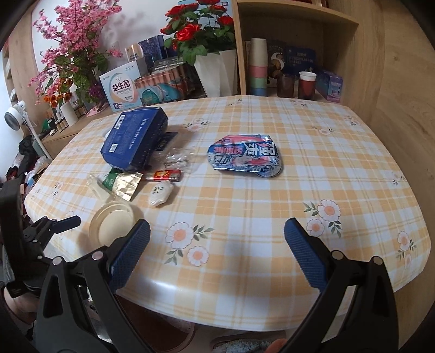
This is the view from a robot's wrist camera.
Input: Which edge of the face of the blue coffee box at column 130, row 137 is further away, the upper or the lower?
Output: the upper edge
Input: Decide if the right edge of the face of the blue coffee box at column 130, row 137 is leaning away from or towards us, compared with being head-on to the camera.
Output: towards us
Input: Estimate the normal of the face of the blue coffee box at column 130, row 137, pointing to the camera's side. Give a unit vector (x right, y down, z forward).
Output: [-0.41, -0.32, -0.85]
